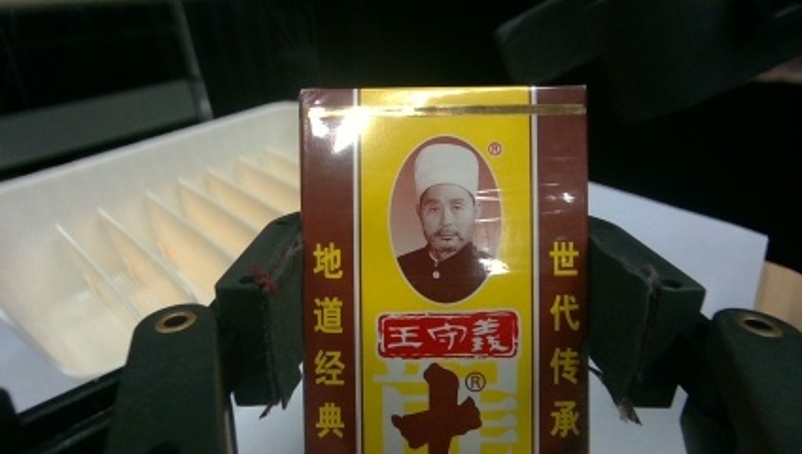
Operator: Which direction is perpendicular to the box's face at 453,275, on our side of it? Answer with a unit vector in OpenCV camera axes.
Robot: (-0.01, 0.01, -1.00)
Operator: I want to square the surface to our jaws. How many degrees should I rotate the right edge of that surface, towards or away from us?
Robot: 0 degrees.
